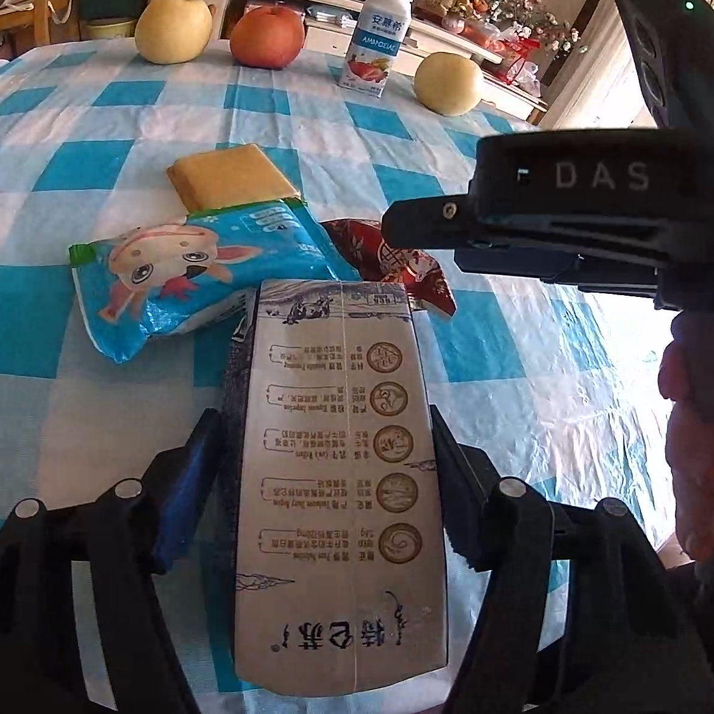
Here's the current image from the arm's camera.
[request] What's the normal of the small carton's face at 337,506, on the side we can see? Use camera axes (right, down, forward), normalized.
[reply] (0.16, -0.59, -0.79)
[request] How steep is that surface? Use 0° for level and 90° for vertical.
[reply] 13 degrees
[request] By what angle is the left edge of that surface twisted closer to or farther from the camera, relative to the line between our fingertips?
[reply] closer to the camera by 4 degrees
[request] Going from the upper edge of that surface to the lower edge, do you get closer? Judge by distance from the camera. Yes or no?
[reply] yes
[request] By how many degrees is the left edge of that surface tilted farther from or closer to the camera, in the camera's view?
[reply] closer to the camera by 8 degrees
